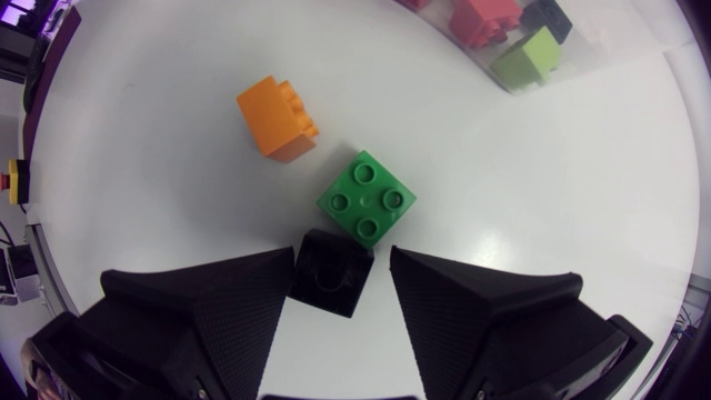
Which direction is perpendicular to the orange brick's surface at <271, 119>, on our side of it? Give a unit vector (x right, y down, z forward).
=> [-0.02, 0.07, -1.00]
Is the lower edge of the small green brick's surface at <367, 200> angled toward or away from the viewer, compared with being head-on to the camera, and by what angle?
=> Away by 2 deg.
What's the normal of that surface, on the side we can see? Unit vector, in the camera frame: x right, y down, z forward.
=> [-0.09, 0.04, -1.00]
